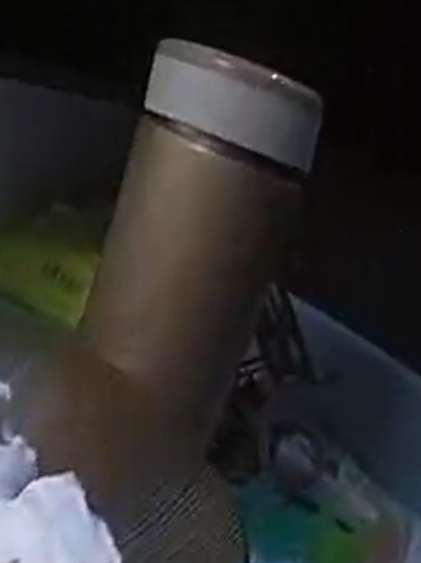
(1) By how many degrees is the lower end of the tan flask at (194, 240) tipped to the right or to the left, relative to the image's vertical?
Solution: Left by 16 degrees.
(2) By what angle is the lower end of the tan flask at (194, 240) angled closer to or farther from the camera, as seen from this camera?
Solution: Farther by 11 degrees.
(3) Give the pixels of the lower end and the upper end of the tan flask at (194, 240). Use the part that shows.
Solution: (137, 421) and (239, 56)
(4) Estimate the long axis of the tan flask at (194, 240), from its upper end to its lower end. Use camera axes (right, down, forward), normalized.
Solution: [-0.34, 0.92, 0.21]
